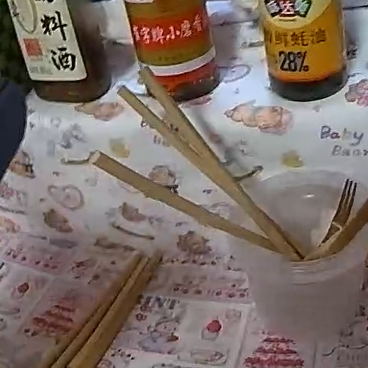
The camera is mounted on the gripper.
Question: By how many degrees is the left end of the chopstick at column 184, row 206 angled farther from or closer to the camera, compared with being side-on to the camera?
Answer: Closer by 41°

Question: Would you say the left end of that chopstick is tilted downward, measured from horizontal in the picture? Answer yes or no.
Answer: No

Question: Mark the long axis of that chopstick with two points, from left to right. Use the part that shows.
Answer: column 91, row 155 and column 281, row 249

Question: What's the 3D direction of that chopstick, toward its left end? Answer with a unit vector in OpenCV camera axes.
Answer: [-0.69, -0.39, -0.61]

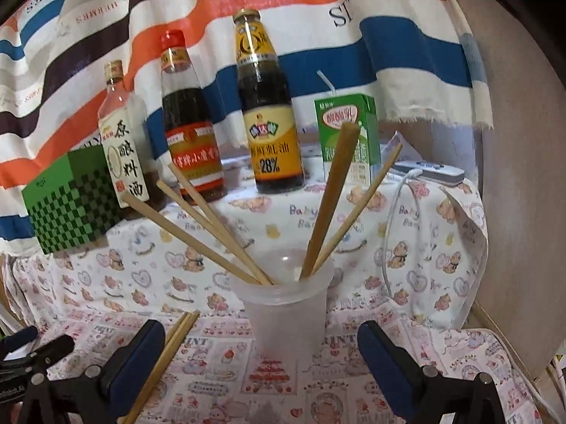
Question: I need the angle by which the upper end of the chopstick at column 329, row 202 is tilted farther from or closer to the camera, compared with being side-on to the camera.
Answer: Closer by 47°

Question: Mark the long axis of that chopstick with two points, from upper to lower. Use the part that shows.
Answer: column 352, row 122 and column 302, row 281

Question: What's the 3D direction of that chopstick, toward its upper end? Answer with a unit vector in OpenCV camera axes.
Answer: [0.09, -0.70, -0.71]

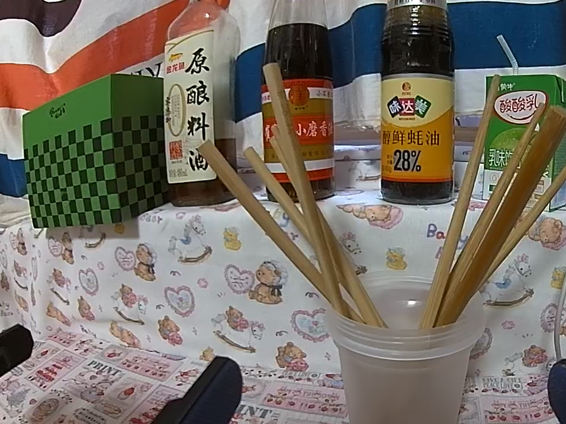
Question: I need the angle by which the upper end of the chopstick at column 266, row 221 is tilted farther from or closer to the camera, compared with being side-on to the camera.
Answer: Closer by 16°

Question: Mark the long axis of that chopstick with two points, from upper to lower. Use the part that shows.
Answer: column 203, row 142 and column 333, row 298

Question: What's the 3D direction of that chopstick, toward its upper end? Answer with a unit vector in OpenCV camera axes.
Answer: [-0.61, -0.75, -0.26]

